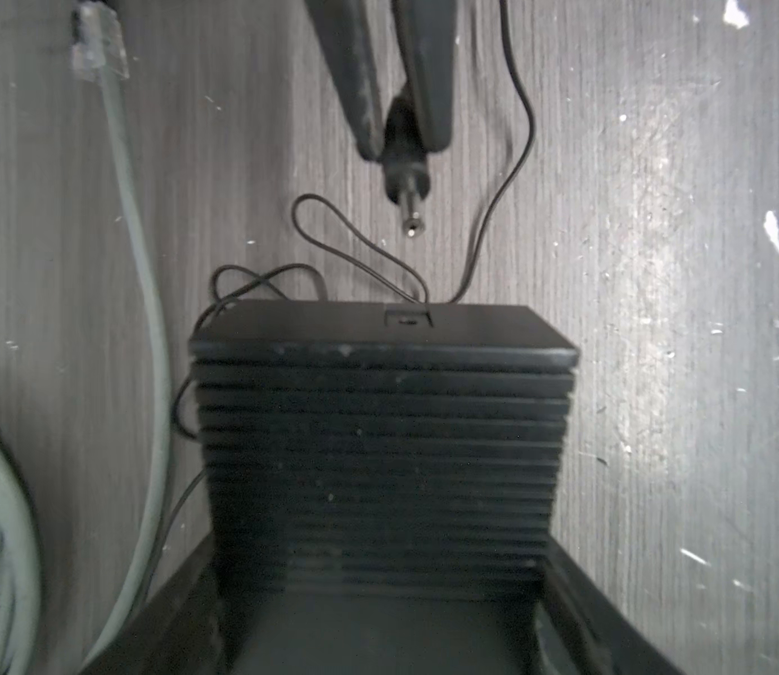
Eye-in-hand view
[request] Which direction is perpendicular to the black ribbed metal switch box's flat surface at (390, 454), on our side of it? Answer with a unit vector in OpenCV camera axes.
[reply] x=0.00, y=0.31, z=-0.95
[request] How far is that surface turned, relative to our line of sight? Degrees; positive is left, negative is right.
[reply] 0
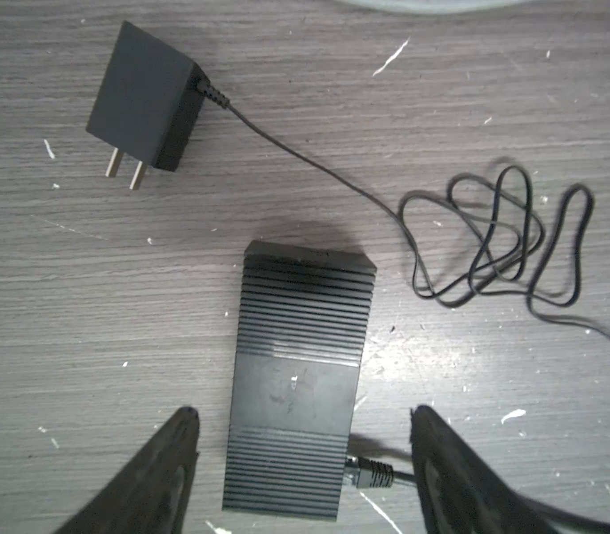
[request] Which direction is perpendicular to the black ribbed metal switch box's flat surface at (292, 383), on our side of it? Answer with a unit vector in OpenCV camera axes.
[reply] x=0.04, y=0.20, z=-0.98
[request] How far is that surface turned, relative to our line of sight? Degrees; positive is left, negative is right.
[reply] 0
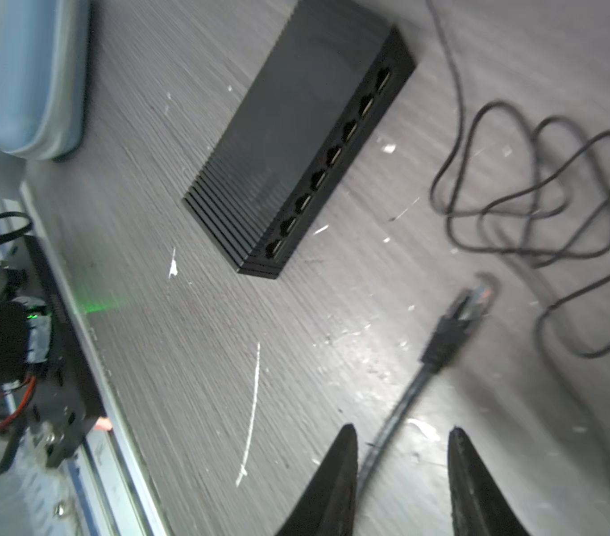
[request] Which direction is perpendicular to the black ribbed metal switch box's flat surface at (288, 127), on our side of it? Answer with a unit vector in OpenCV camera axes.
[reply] x=-0.62, y=-0.11, z=-0.77
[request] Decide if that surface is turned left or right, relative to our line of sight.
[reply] Left.
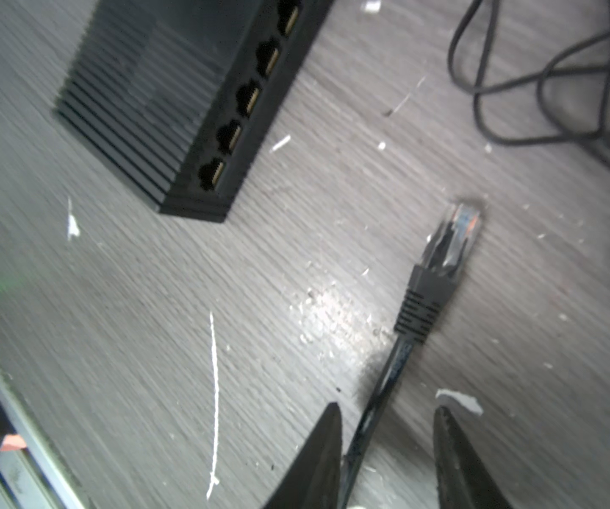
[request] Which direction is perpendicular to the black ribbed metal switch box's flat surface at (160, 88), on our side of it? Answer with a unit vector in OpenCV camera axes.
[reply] x=-0.52, y=0.01, z=-0.86
